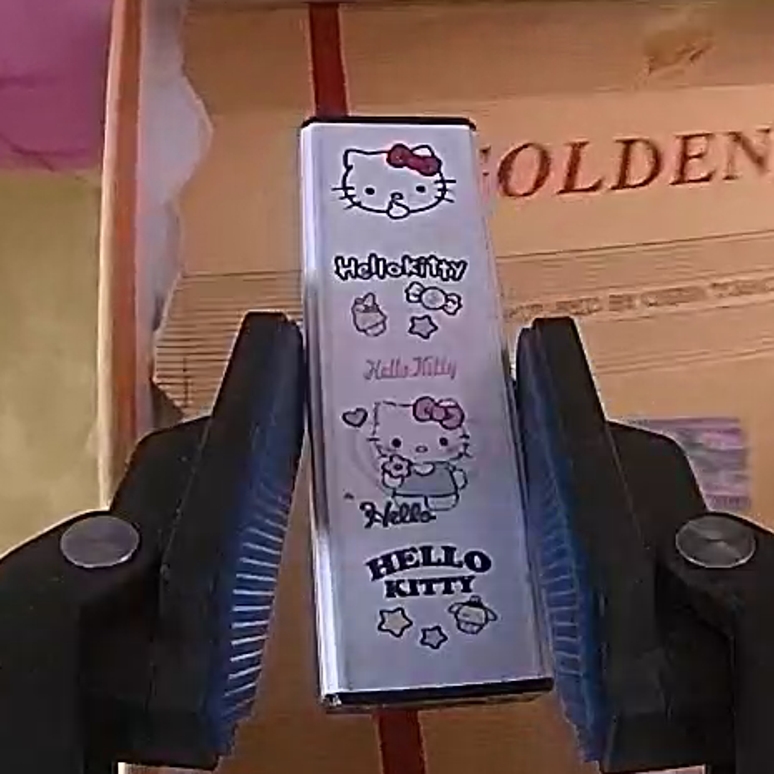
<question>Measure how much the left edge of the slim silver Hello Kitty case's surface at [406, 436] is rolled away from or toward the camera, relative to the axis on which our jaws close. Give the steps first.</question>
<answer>Normal (right, down, forward): [0.06, -0.36, -0.93]
Line between the fingertips: [1.00, 0.01, -0.01]
Result: toward the camera by 4 degrees</answer>
